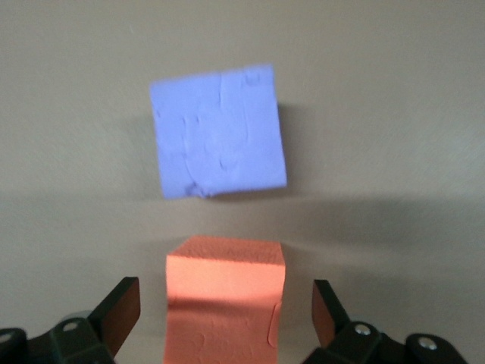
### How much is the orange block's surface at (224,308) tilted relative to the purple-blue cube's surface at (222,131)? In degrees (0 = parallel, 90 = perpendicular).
2 degrees

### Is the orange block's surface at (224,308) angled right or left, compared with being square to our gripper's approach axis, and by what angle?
left by 2 degrees

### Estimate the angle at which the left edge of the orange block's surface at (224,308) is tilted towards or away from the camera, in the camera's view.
away by 6 degrees

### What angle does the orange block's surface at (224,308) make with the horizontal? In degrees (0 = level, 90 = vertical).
2 degrees

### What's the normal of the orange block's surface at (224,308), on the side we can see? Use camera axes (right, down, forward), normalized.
(-0.04, -0.02, -1.00)

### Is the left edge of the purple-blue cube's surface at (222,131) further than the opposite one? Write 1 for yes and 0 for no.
1

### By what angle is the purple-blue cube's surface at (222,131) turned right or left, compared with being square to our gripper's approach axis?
left by 3 degrees

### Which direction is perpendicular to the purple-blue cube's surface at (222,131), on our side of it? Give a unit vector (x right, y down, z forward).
(-0.07, 0.01, -1.00)

